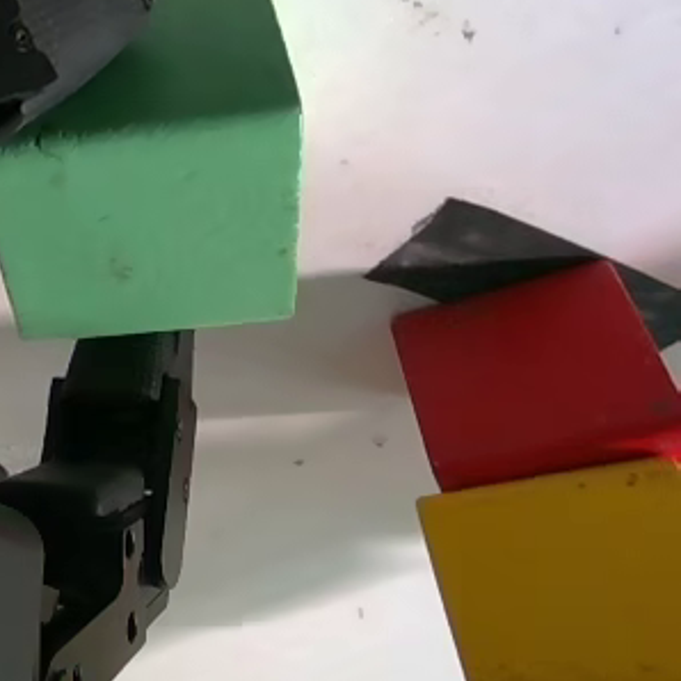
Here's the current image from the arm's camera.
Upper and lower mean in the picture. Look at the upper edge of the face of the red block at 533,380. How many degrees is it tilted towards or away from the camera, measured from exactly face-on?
32 deg away

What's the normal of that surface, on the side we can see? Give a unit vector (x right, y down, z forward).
x=-0.31, y=-0.55, z=-0.77

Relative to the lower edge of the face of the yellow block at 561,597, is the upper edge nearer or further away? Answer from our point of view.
further away

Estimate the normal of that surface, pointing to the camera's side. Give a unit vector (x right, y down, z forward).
x=-0.24, y=-0.39, z=-0.89

